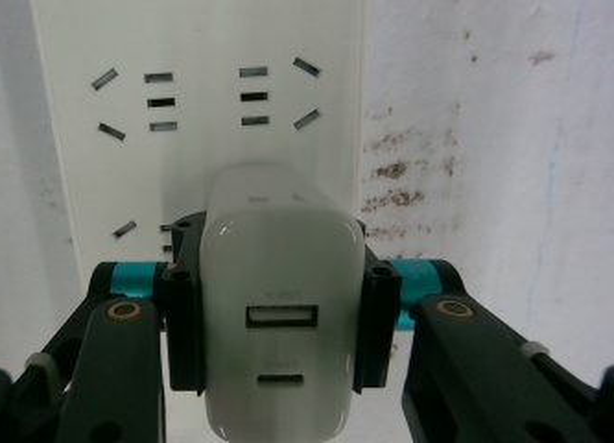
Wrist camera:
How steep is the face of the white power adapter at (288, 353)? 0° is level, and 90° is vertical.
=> 2 deg
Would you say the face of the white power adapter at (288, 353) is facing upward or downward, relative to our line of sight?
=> down
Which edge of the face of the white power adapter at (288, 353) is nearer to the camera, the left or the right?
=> left
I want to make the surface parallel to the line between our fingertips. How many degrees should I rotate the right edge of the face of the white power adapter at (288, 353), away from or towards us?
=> turn it 1 deg towards us
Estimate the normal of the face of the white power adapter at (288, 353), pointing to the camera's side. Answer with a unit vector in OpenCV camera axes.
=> [0.22, 0.26, -0.94]
